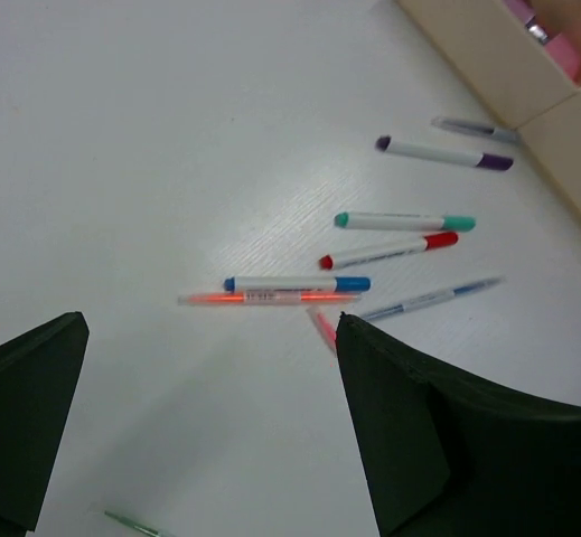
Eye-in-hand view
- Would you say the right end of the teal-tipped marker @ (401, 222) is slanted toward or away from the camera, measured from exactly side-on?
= Away from the camera
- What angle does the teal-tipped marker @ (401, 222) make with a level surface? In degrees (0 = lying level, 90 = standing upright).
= 1°
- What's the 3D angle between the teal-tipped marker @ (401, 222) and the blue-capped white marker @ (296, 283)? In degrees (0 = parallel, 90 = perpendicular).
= 1°
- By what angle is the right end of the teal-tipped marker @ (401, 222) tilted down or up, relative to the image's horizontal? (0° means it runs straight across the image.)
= Down by 2°
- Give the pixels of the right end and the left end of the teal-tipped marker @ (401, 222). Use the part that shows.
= (475, 225) and (335, 219)
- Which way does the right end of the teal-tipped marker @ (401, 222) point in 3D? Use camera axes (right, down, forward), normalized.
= (0.98, 0.03, 0.19)
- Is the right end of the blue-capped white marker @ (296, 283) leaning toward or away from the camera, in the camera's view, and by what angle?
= Away from the camera by 12°
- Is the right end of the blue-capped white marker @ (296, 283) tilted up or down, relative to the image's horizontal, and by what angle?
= Down by 1°
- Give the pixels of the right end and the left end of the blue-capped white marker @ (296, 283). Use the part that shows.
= (371, 284) and (224, 283)
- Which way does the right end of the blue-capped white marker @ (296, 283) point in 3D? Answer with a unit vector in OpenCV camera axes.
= (0.98, 0.01, 0.18)
